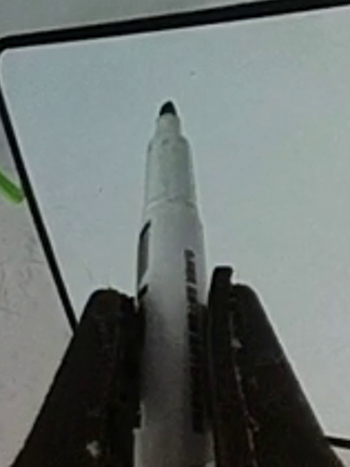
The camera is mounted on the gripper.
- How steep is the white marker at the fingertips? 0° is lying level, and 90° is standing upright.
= 17 degrees
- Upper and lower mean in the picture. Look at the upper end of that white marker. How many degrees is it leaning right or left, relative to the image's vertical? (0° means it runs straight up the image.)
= 0 degrees
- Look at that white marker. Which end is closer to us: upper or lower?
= lower
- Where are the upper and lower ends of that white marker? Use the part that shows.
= 169,102 and 169,466
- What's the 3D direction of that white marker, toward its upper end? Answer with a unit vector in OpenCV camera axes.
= (-0.01, -0.60, 0.80)
